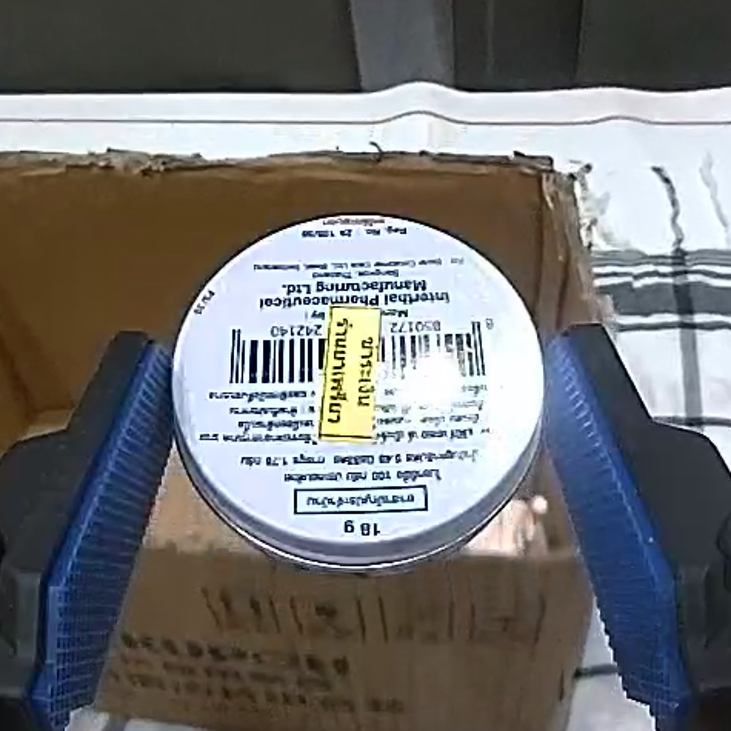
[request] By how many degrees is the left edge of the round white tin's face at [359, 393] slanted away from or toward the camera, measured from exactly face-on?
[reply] away from the camera by 1°
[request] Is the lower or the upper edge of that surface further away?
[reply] the upper edge
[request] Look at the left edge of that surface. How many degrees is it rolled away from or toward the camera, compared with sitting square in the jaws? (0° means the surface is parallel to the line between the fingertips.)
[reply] away from the camera by 2°
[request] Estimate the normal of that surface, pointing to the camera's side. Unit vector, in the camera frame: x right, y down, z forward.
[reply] x=-0.01, y=-0.31, z=-0.95
